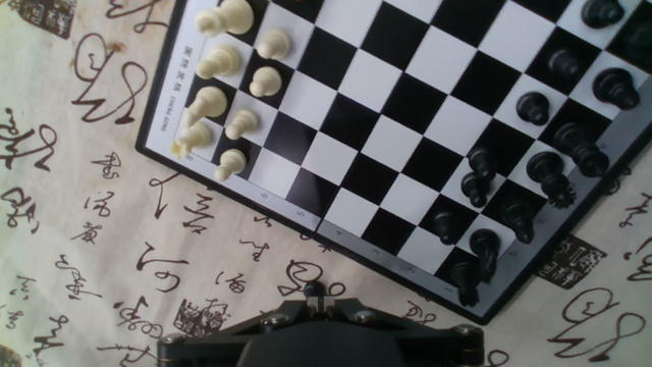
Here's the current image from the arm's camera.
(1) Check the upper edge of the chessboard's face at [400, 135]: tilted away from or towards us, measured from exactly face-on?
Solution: towards
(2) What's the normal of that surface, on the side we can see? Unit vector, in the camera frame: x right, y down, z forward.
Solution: [-0.20, 0.43, -0.88]
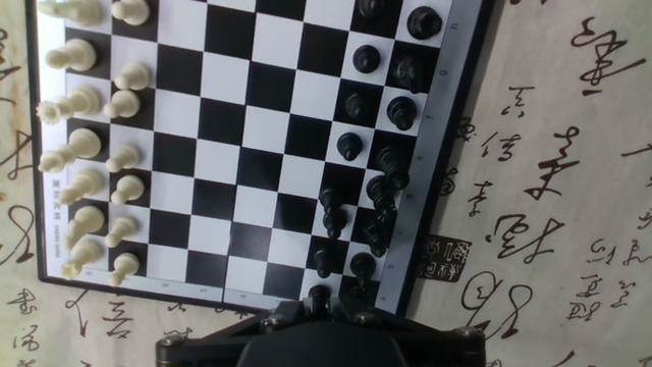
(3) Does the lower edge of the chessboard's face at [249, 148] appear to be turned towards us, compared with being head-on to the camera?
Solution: no
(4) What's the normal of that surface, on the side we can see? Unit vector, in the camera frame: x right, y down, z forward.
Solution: [-0.03, 0.36, -0.93]
